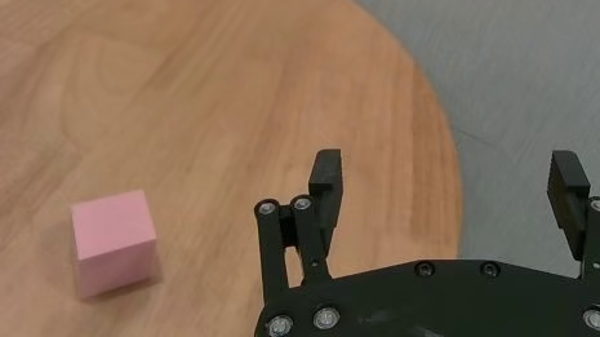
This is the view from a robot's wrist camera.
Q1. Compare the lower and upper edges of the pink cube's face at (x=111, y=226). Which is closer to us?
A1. the lower edge

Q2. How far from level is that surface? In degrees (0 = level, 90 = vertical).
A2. 1°

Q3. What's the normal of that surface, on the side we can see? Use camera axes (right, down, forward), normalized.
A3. [0.19, -0.68, -0.71]

